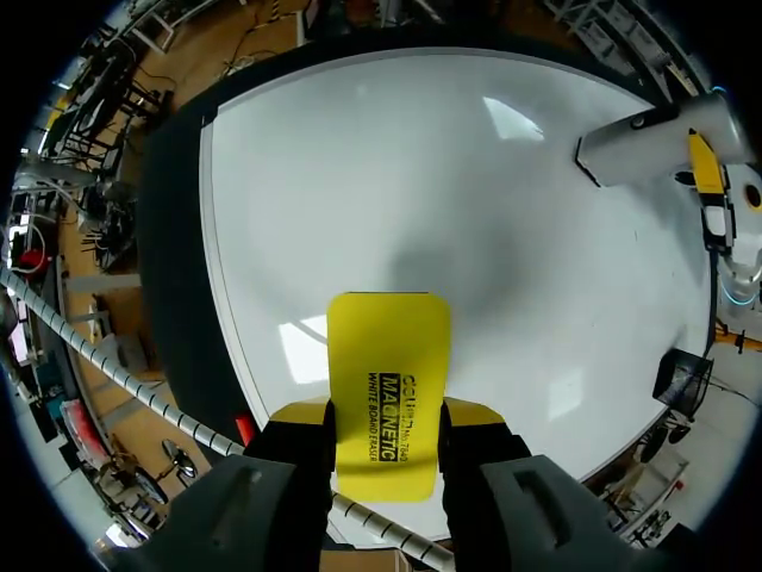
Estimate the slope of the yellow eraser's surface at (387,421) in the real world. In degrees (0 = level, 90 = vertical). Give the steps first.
Normal (right, down, forward): (-0.02, -0.03, -1.00)
Up: (-0.03, 0.06, -1.00)
Result: 5 degrees.

